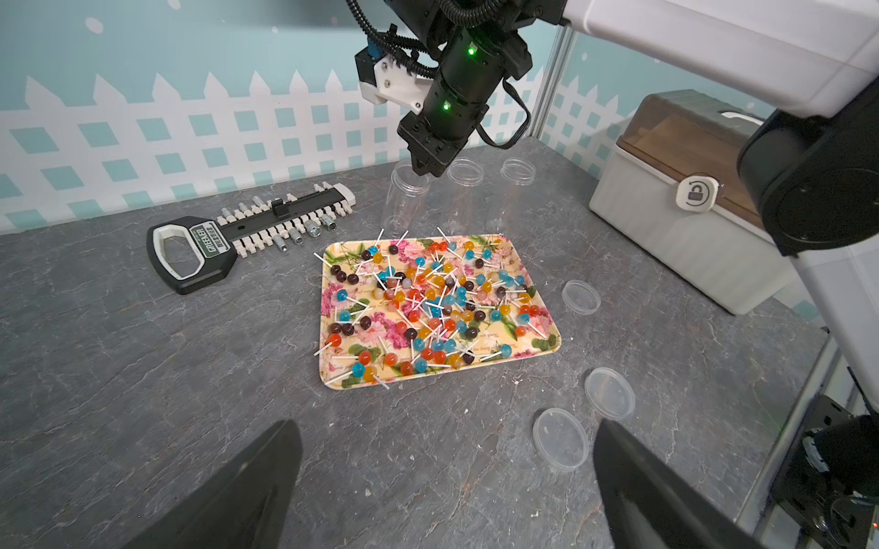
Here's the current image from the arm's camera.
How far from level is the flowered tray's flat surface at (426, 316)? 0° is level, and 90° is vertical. 0°
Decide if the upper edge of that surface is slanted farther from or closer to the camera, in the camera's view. Farther from the camera
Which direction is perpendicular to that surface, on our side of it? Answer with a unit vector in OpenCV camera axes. [0.13, -0.68, -0.72]
